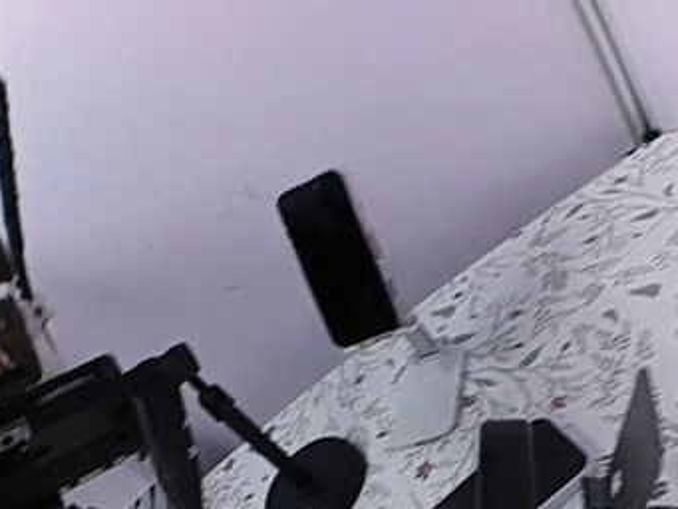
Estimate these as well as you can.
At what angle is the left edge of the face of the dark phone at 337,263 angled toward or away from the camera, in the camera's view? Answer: Away by 27 degrees
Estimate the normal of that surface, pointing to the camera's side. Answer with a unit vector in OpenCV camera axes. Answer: (-0.44, 0.19, -0.88)
